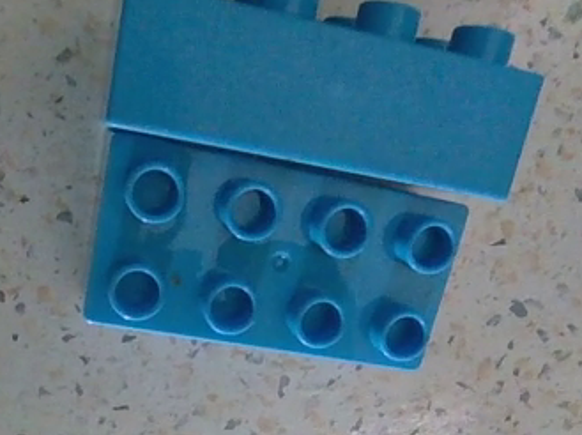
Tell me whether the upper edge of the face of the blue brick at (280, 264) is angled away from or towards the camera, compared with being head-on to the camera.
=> towards
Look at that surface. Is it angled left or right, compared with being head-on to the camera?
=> right
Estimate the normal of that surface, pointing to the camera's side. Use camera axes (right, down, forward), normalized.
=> x=0.30, y=0.13, z=-0.94
